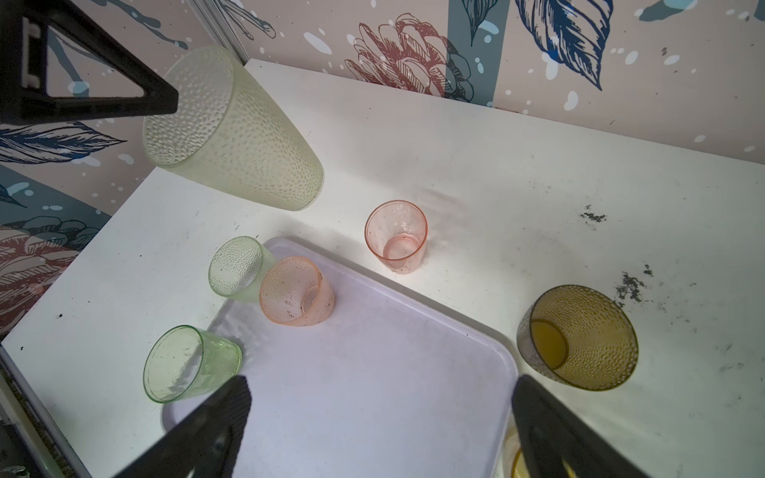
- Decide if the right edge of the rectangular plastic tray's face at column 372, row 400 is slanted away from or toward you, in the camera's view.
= Toward me
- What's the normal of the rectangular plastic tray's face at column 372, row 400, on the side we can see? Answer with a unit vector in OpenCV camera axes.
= (-0.19, -0.41, -0.89)
